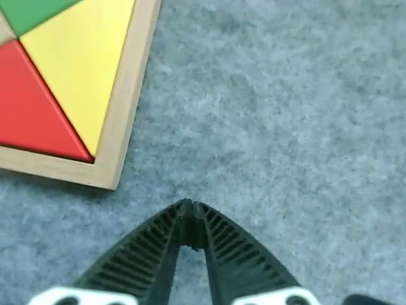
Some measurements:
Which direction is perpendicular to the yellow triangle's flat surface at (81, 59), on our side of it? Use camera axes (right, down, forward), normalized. x=-0.01, y=-0.15, z=-0.99
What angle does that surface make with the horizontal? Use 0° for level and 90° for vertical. 1 degree
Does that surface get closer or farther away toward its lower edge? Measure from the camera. closer
